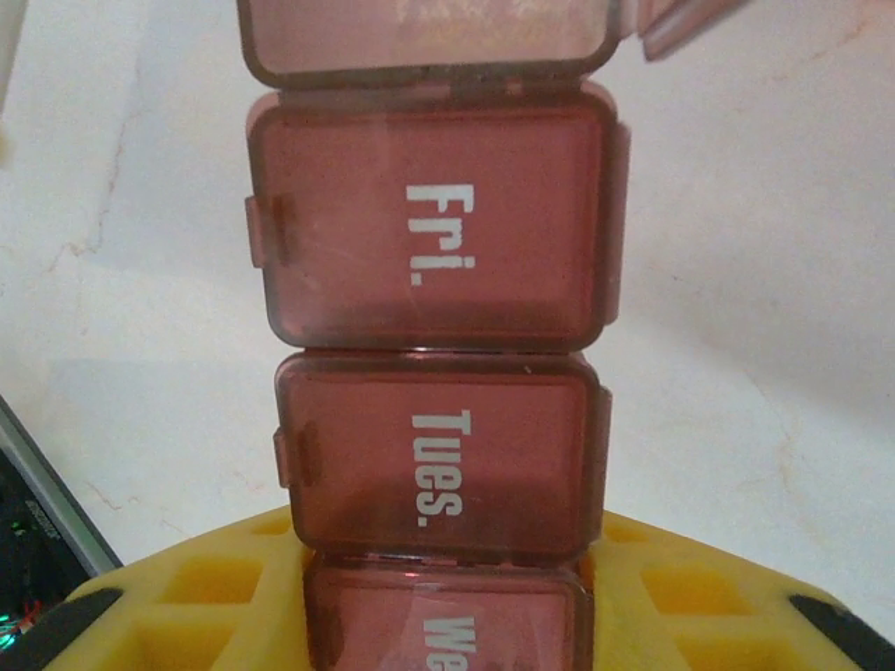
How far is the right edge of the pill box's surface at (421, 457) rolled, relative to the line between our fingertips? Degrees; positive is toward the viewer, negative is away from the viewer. 8
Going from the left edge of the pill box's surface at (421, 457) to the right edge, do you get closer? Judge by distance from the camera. Yes.
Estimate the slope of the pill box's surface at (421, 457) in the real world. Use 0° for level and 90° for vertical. 28 deg.
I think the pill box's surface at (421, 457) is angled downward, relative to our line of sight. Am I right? Yes.
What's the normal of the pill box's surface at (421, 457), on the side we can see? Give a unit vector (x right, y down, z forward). [-0.14, 0.21, -0.97]
